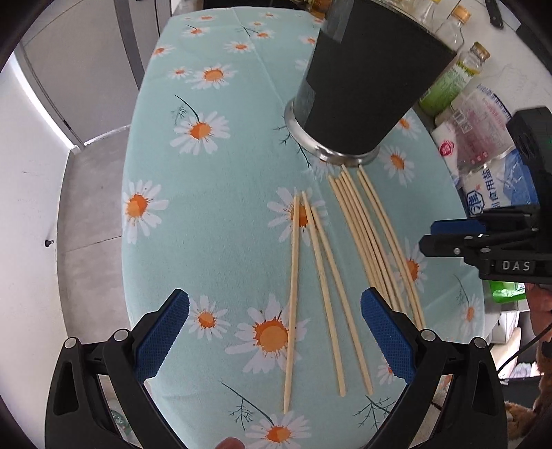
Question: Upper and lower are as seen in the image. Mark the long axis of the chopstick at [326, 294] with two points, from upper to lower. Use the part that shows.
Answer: [303, 191] and [342, 396]

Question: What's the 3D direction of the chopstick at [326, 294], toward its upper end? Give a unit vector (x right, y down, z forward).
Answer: x=-0.19, y=-0.95, z=0.26

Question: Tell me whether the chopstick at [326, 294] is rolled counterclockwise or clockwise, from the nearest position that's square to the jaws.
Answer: CCW.

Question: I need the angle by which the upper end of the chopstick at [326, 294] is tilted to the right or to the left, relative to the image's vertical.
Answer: Left by 11 deg.

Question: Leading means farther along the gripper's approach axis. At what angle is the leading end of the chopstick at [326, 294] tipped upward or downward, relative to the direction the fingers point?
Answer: Up by 61 deg.

